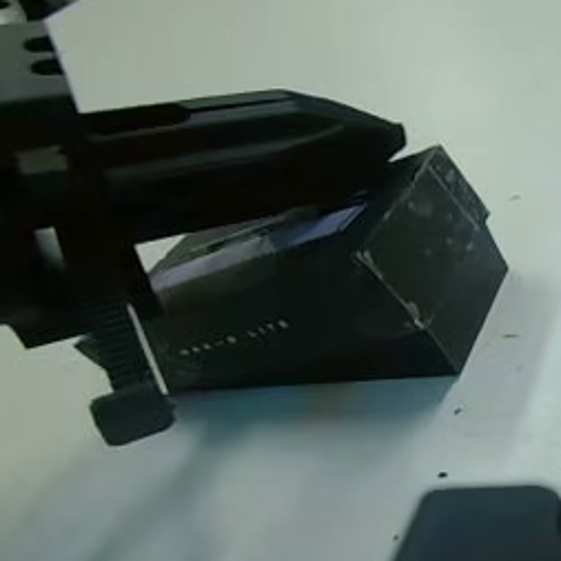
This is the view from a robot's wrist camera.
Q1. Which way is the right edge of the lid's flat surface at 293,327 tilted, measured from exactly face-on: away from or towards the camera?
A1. towards the camera

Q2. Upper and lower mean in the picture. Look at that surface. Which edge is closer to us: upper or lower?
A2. the upper edge

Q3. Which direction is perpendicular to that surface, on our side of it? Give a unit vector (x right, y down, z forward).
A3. [-0.49, 0.60, -0.63]

